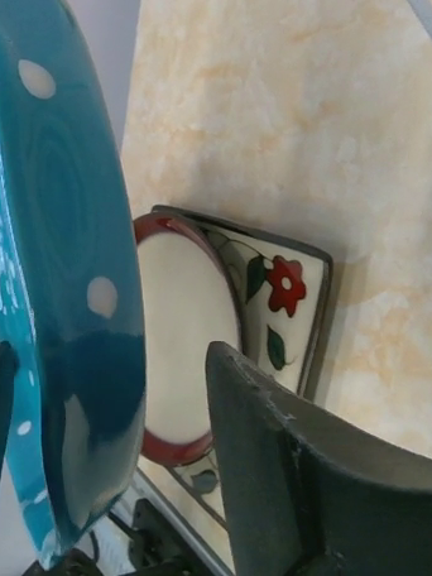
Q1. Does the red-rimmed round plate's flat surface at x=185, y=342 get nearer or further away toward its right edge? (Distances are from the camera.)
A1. nearer

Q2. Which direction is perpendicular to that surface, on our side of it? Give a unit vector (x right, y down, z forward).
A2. x=-0.74, y=0.01, z=-0.67

